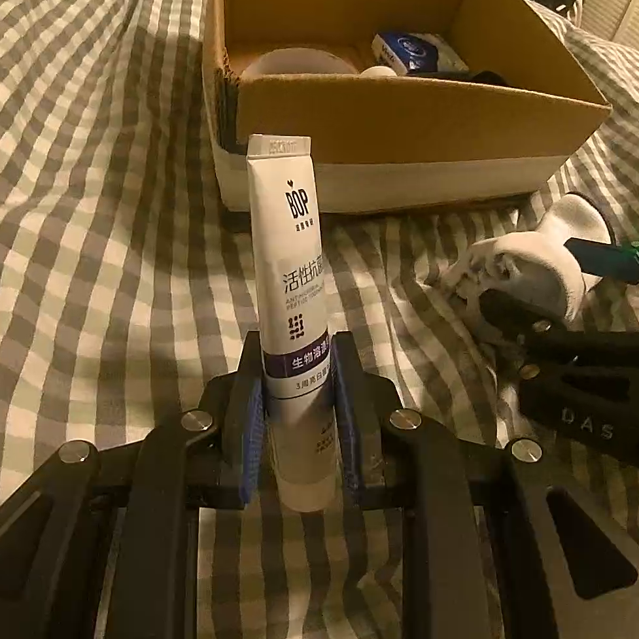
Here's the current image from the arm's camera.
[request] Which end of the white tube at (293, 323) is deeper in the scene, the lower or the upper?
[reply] The lower end.
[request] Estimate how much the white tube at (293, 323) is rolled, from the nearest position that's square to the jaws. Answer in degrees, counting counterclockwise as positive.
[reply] 5
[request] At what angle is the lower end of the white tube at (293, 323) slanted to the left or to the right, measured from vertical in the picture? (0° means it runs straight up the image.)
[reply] 5 deg to the right.
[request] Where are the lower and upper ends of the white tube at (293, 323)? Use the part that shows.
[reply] (311, 511) and (277, 132)
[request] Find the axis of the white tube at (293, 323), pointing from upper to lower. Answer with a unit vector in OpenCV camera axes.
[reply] (0.06, 0.93, 0.37)
